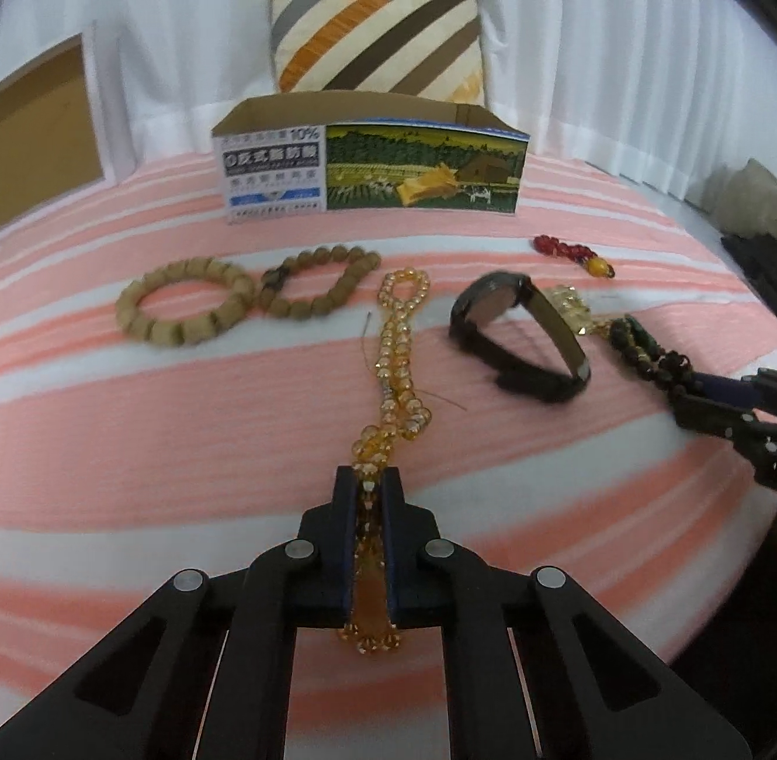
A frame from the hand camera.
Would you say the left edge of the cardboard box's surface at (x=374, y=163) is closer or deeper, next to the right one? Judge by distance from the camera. Closer.
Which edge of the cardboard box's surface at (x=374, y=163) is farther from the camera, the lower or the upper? The lower edge.
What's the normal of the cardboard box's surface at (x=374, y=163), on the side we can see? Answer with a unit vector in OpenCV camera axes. (0.20, 0.77, -0.61)
